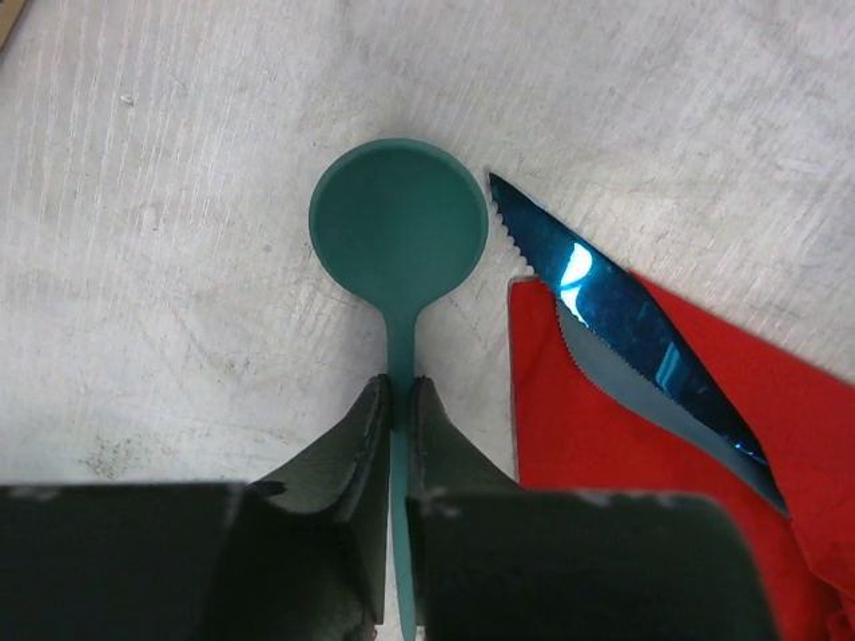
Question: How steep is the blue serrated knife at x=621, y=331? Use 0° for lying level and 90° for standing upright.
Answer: 2 degrees

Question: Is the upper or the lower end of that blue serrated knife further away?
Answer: lower

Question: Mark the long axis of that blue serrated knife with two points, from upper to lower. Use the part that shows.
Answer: x=484, y=178 and x=784, y=513

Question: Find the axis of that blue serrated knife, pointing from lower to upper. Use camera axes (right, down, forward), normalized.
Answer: (-0.70, -0.68, -0.23)

